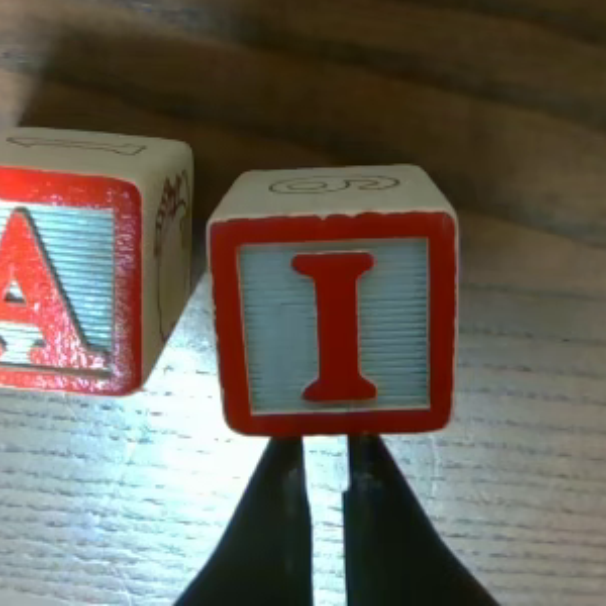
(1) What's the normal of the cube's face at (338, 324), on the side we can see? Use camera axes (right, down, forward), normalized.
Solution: [-0.02, 0.34, -0.94]
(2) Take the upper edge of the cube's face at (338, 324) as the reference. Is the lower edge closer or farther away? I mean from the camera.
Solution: farther away
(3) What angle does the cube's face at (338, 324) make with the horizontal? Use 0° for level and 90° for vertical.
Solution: 2 degrees
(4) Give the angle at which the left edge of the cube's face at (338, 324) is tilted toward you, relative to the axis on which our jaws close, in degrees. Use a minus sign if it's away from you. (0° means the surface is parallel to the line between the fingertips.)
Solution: 0
